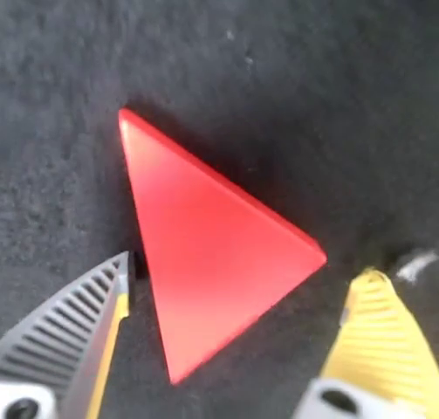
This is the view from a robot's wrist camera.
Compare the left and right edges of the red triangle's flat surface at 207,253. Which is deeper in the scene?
Right

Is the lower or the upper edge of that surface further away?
Lower

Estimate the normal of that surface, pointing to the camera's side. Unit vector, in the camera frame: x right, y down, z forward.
(0.15, 0.56, -0.81)

